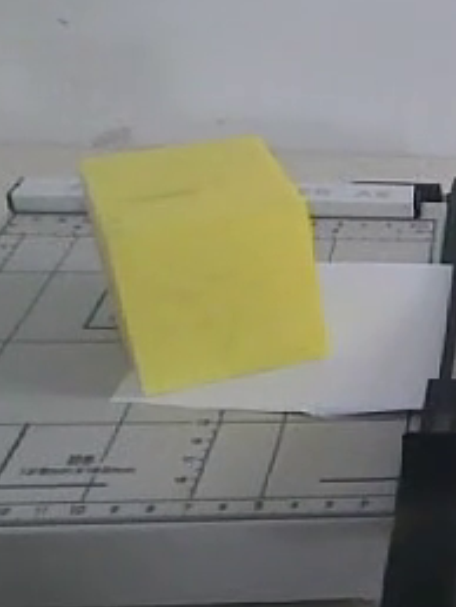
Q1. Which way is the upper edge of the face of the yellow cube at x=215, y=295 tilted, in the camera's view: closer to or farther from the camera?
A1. closer to the camera

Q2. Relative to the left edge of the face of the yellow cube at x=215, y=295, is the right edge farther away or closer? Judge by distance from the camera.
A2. farther away

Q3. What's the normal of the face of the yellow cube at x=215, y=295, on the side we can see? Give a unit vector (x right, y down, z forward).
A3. (0.23, 0.43, -0.88)

